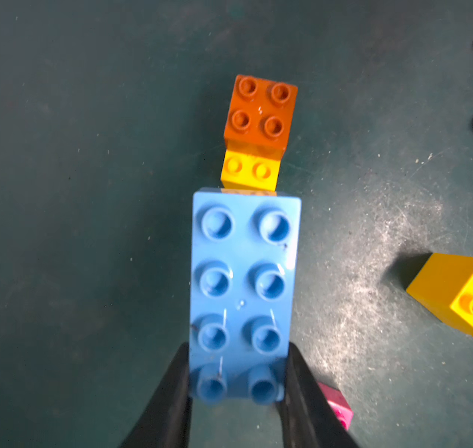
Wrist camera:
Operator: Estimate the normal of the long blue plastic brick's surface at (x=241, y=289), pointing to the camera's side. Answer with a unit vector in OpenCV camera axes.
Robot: x=-0.01, y=0.13, z=-0.99
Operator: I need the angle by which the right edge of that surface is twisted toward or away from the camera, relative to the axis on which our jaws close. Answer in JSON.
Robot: {"direction": "none", "degrees": 0}
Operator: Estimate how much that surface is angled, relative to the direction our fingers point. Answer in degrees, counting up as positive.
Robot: 21
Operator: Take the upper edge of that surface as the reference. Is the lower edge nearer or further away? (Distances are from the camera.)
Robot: further away
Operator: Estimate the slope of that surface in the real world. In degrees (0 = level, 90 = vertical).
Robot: 10 deg
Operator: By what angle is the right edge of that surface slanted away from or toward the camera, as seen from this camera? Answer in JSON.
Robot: {"direction": "away", "degrees": 1}
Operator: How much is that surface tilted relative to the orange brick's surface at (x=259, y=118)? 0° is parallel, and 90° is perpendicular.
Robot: 7 deg
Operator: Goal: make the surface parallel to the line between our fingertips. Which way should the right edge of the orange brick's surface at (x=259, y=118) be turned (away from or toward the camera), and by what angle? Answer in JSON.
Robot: {"turn": "away", "degrees": 3}
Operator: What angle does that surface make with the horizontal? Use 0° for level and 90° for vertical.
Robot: 4 deg
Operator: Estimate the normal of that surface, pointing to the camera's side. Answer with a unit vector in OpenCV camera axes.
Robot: x=-0.06, y=0.02, z=-1.00
